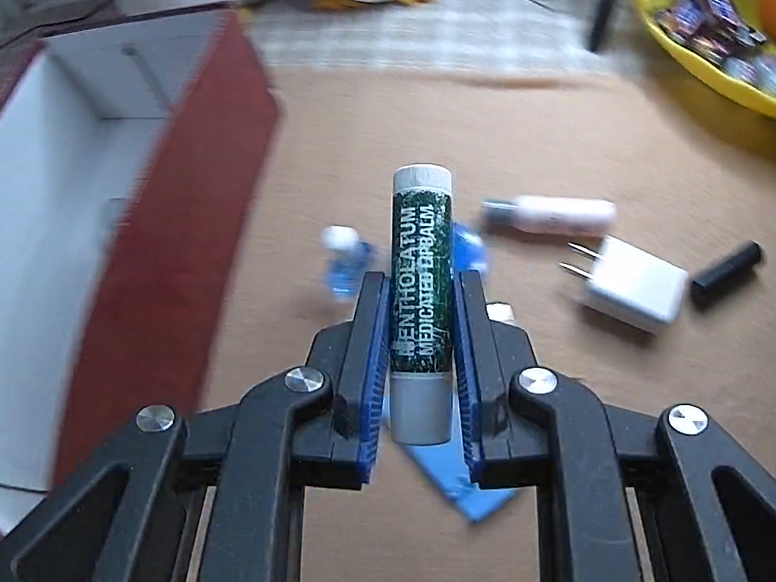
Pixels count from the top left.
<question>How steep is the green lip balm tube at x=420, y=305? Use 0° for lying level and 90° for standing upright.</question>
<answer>12 degrees</answer>
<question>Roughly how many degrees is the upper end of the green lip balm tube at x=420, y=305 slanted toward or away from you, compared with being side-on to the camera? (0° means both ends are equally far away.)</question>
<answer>away by 6 degrees</answer>
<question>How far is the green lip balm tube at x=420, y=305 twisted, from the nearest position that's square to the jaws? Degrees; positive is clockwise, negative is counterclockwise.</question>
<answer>1</answer>
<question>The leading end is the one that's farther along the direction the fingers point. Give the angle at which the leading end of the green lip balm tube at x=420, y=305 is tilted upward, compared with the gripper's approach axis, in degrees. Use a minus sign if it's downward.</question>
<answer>52</answer>
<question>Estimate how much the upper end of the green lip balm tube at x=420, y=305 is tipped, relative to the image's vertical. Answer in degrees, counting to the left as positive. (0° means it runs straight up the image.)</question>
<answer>-1</answer>
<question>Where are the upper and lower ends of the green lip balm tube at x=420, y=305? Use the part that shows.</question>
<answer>x=422, y=165 and x=419, y=445</answer>
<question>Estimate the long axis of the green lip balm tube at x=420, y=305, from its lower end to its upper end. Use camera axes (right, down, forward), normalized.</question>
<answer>(0.03, -0.99, 0.13)</answer>
